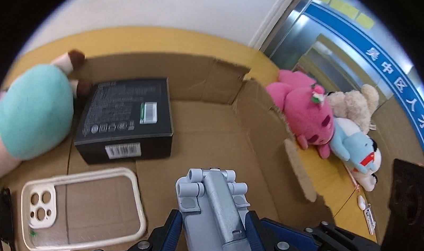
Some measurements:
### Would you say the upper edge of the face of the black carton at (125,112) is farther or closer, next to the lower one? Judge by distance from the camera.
Farther

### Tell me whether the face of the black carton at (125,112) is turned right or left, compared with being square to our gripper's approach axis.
Right

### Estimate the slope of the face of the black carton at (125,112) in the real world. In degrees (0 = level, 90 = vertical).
5 degrees

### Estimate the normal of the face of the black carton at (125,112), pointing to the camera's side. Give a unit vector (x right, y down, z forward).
(0.30, -0.64, -0.71)

